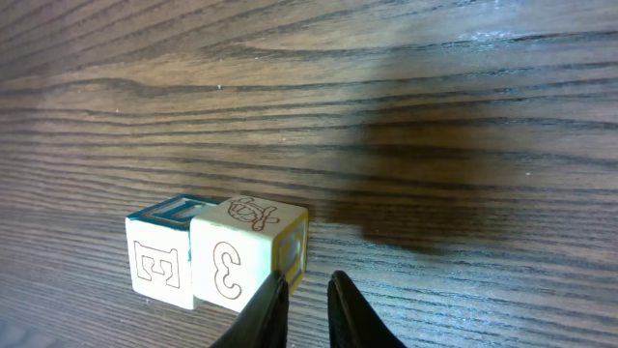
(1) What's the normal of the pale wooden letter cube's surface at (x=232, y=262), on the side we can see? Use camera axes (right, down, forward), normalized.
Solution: [-0.36, 0.20, -0.91]
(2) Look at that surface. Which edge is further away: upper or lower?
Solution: The lower edge
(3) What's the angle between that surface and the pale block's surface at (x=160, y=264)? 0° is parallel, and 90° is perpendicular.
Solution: 1°
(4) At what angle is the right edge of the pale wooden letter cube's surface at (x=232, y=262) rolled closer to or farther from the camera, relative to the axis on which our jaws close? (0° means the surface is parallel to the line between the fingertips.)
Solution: Closer to the camera by 21°
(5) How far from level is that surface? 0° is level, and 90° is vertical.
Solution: 1°
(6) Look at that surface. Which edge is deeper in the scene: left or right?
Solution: The left edge
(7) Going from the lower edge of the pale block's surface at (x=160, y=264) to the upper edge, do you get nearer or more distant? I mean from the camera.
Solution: Nearer
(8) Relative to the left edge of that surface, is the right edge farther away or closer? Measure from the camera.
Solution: Closer
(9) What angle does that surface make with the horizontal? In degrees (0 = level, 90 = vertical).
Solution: 1°
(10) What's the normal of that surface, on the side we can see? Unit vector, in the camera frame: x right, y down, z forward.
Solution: [-0.34, 0.22, -0.91]
